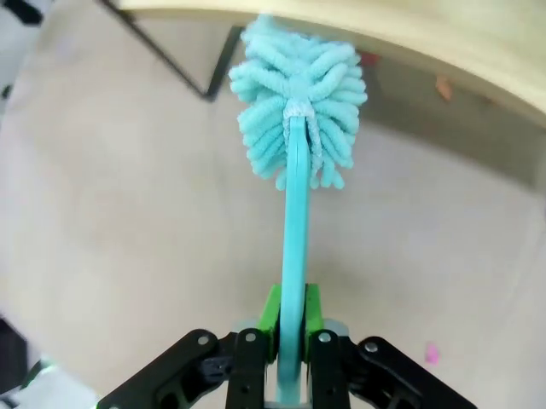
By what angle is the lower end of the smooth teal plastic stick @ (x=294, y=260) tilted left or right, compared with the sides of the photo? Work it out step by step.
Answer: Ends: lower (x=286, y=404); upper (x=299, y=117)
Result: left by 2 degrees
